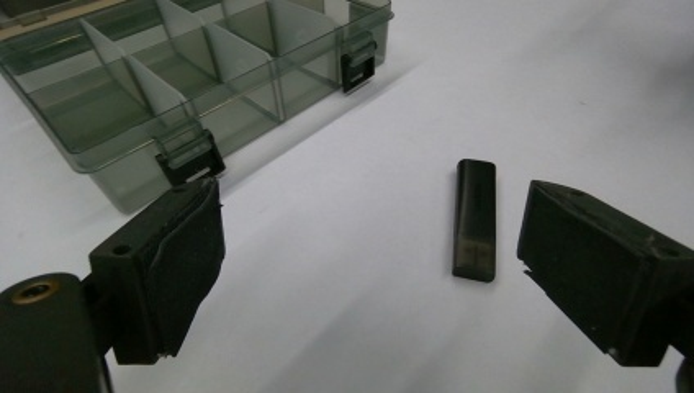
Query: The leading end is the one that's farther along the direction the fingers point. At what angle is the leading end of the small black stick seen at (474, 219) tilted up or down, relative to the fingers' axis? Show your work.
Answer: Ends: upper (475, 159); lower (473, 281)
Axis, lower to upper (right, down, forward): x=0.22, y=-0.77, z=0.59
Fingers: x=0.00, y=-0.30, z=0.95
Result: Up by 35 degrees
